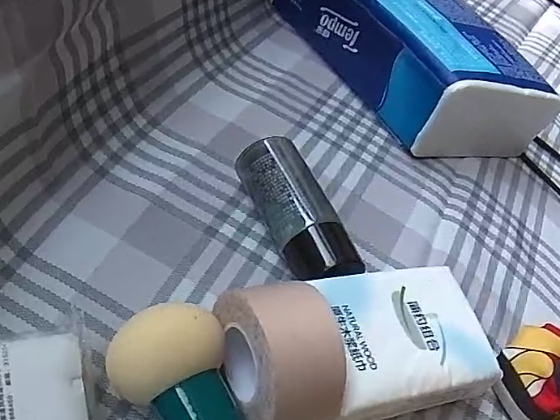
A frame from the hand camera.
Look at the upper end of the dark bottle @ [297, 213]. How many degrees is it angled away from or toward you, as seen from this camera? Away by 30 degrees.
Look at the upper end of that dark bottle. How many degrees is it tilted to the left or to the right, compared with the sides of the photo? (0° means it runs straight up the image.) Left by 31 degrees.
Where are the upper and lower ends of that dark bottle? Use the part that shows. [252, 143] and [338, 286]
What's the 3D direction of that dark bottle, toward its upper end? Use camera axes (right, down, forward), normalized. [-0.42, -0.75, 0.50]
